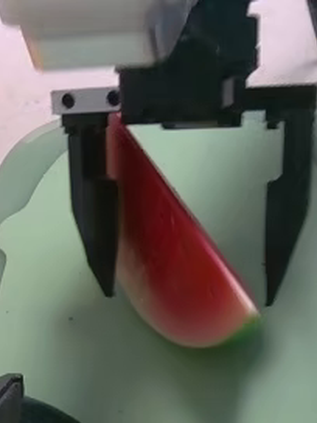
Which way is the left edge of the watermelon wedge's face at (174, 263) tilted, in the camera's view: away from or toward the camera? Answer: Away.
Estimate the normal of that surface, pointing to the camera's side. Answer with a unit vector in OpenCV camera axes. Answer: x=-0.71, y=0.01, z=-0.70
